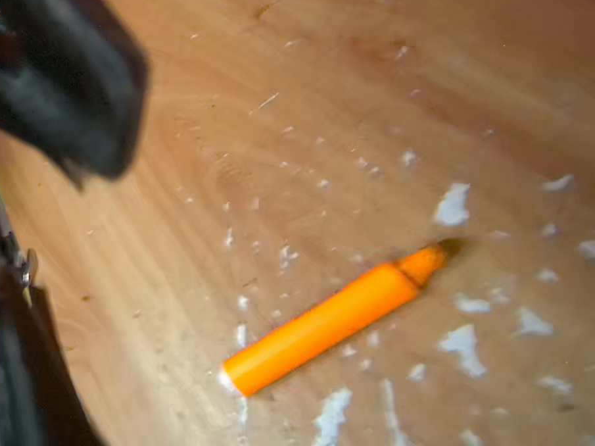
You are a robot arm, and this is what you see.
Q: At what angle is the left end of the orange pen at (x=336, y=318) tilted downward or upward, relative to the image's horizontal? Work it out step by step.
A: Ends: left (x=231, y=383); right (x=456, y=245)
Result: 32° down
